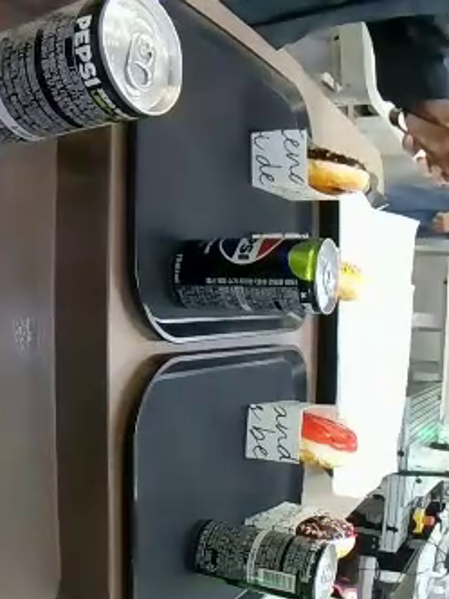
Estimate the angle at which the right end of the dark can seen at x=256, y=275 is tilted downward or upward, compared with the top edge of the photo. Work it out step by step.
Ends: right x=340, y=276; left x=173, y=275
Result: 0 degrees

